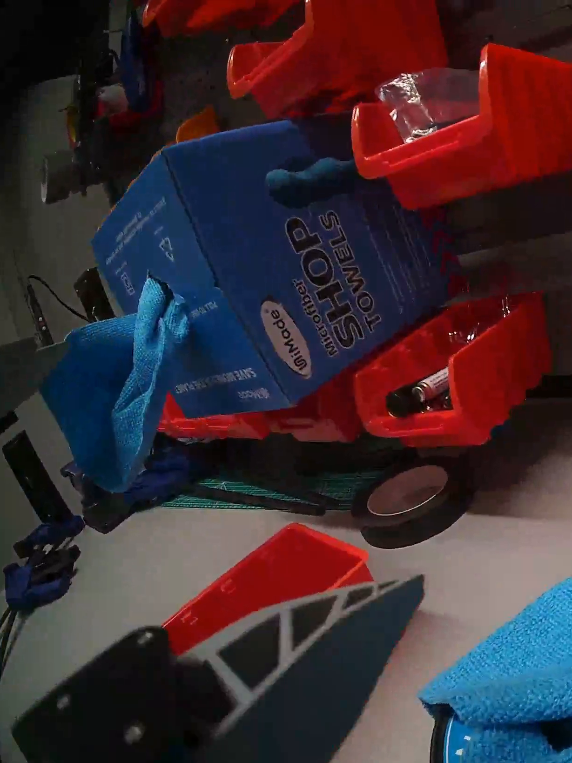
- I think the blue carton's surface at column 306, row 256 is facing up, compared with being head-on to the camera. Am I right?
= yep
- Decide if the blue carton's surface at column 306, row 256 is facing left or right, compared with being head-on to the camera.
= right
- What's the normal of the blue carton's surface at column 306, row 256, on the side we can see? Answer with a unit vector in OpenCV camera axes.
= (0.52, -0.08, -0.85)
